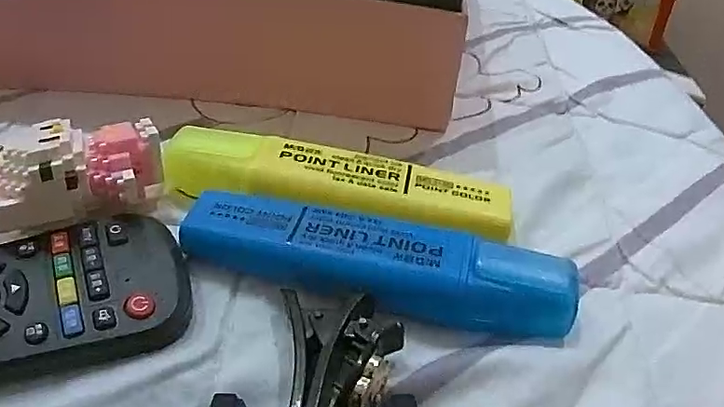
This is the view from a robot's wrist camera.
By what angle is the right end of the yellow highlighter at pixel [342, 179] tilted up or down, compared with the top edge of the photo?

10 degrees down

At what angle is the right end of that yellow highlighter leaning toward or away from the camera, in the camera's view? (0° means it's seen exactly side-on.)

5 degrees toward

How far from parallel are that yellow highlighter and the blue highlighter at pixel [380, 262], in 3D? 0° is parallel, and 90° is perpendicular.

7 degrees

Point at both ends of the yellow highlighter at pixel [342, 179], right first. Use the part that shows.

[521, 212] and [161, 152]

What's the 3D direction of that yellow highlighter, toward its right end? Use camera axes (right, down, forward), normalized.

(0.98, 0.17, -0.04)

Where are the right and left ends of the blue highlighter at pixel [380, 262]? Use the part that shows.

[577, 314] and [182, 212]

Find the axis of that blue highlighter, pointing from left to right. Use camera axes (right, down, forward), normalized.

(0.96, 0.23, -0.15)

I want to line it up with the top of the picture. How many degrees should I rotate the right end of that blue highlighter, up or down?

Turn it 14 degrees up

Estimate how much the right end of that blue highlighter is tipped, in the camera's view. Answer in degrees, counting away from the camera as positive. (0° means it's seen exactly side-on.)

-6

